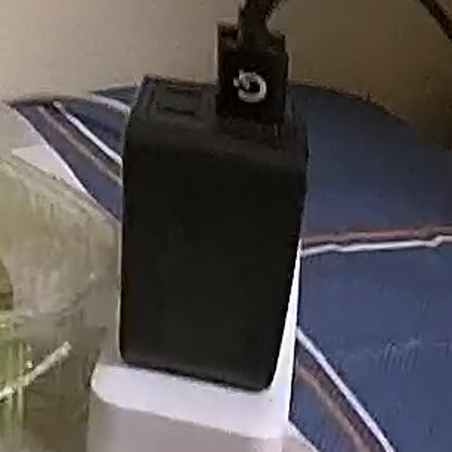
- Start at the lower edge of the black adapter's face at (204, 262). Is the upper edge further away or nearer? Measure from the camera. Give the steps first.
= Normal (right, down, forward): x=-0.04, y=0.46, z=-0.89
Result: nearer
